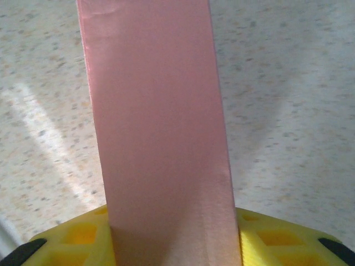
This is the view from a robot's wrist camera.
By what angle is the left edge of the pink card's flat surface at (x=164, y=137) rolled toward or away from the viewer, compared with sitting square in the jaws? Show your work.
Normal (right, down, forward): (-0.03, 0.03, -1.00)
Line between the fingertips: (1.00, -0.01, -0.01)
Result: Away by 1°

